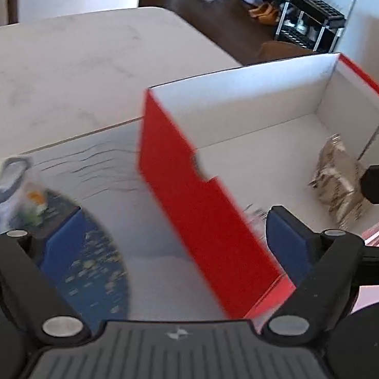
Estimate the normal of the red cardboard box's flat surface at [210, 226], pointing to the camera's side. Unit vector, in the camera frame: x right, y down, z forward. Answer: (-0.86, 0.29, -0.43)
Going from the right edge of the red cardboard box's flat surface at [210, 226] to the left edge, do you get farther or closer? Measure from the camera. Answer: Farther.
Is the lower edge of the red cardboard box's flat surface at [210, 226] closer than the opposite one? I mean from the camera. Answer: No.
